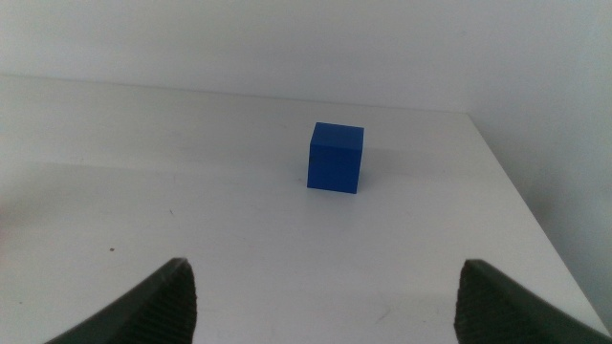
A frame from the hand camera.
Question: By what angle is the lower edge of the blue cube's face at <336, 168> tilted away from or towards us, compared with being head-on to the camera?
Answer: 31° away

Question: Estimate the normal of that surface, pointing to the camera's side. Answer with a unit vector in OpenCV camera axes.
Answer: x=-0.12, y=0.53, z=-0.84

